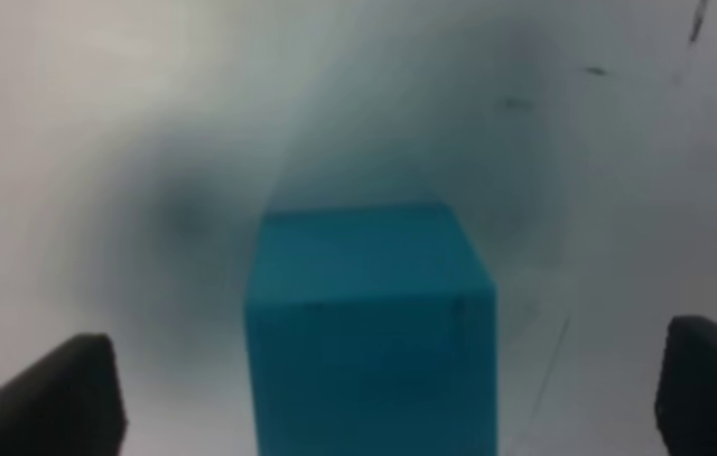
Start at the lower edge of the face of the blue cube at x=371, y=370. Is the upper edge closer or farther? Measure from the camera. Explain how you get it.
Normal (right, down, forward): (0.12, 0.28, -0.95)
Result: closer
